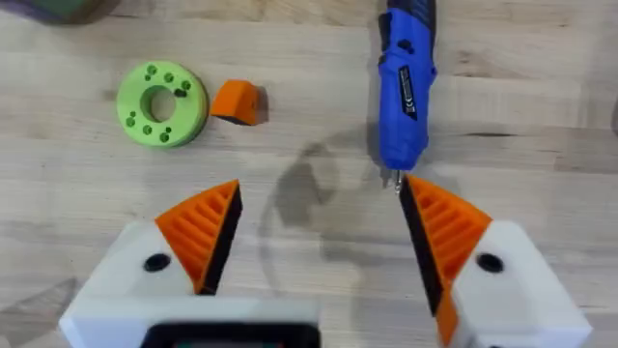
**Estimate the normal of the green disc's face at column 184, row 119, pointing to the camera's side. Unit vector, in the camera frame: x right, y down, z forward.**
(-0.06, 0.05, -1.00)

